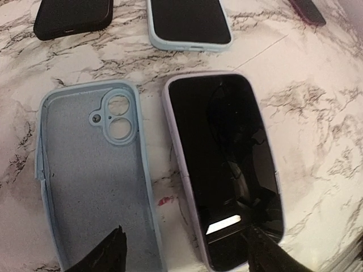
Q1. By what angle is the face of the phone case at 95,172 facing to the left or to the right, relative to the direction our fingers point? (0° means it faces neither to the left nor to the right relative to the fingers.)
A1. 17° right

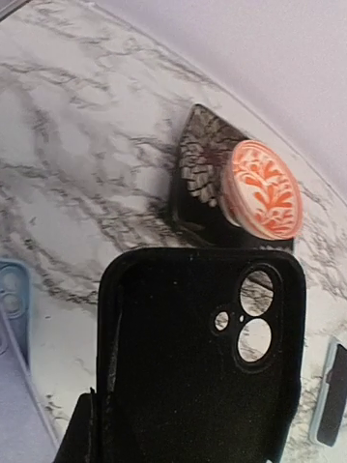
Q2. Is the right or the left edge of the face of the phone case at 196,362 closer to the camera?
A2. Left

